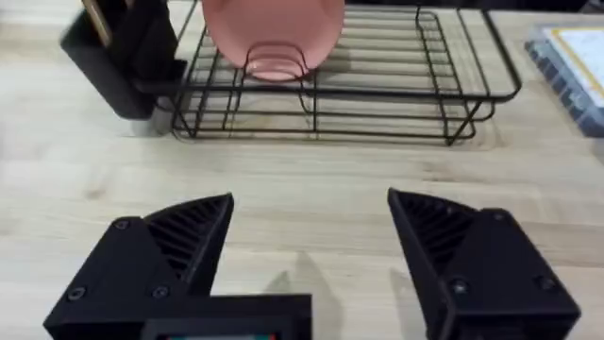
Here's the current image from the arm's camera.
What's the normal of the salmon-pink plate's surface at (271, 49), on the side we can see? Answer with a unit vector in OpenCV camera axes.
[-0.01, 0.39, -0.92]
